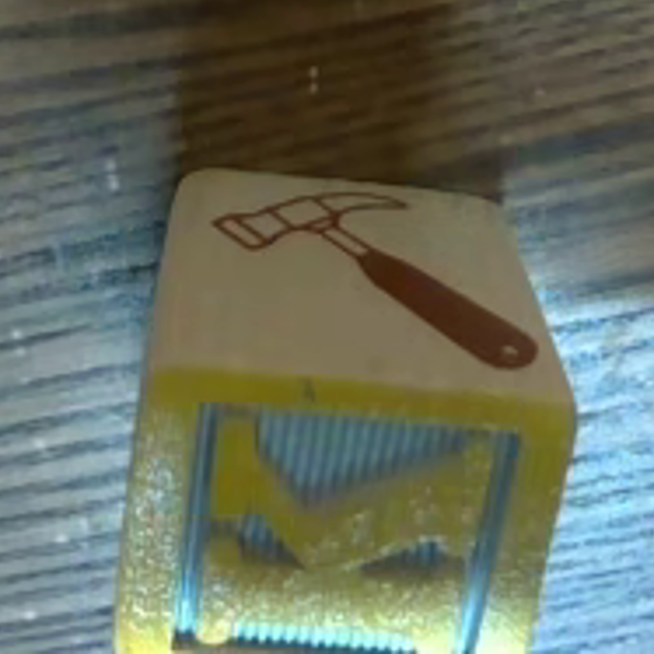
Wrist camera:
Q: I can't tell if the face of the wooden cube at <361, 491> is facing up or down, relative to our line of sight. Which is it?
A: Down
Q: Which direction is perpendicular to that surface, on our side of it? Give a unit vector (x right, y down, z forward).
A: [0.02, 0.49, -0.87]
